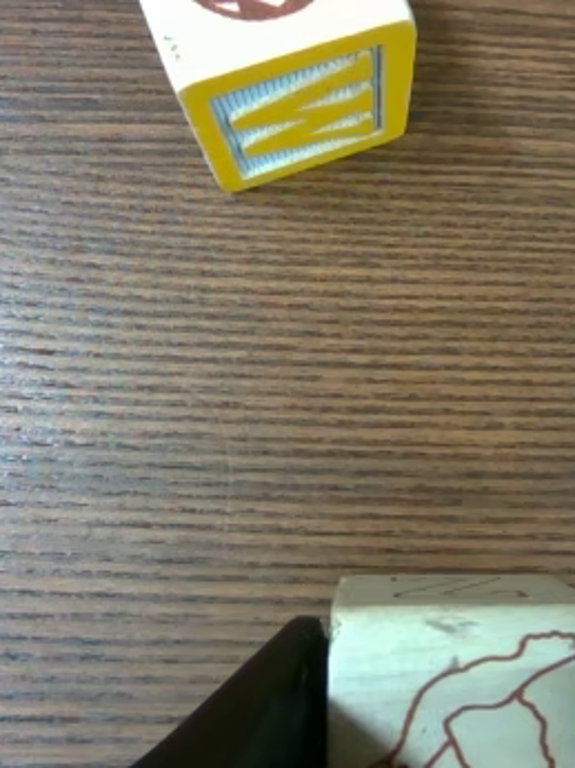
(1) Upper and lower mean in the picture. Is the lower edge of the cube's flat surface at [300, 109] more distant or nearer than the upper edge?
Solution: more distant
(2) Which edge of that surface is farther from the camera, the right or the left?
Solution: right
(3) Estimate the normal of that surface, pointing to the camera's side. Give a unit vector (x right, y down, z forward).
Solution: (0.33, 0.93, -0.18)
